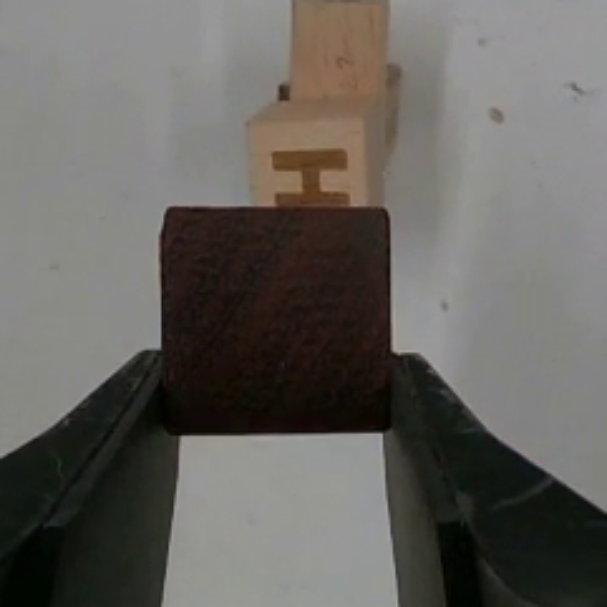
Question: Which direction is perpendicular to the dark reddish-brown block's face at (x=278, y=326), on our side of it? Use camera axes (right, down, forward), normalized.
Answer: x=0.02, y=0.09, z=-1.00

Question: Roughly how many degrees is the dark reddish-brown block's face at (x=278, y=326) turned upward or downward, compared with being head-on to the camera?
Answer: 7° down

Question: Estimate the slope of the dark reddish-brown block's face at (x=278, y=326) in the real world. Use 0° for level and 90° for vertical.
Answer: 20°

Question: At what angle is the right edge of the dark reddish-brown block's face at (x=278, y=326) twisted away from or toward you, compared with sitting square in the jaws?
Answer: 2° away

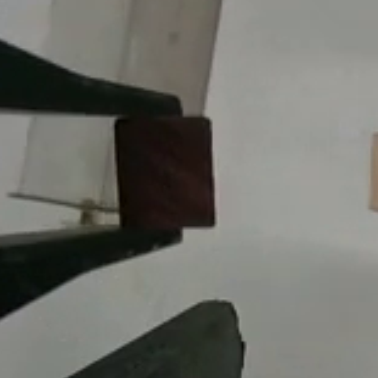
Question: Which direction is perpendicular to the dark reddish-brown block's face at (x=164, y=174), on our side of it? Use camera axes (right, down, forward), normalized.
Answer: x=-0.50, y=0.07, z=-0.86

